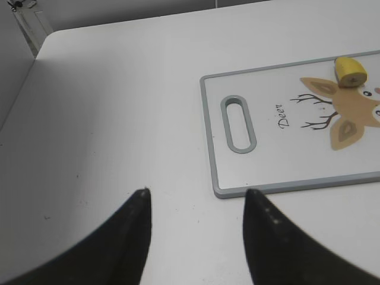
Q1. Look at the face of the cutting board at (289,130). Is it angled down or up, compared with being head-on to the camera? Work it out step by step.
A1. Normal (right, down, forward): [-0.12, -0.60, -0.79]
Result: Up

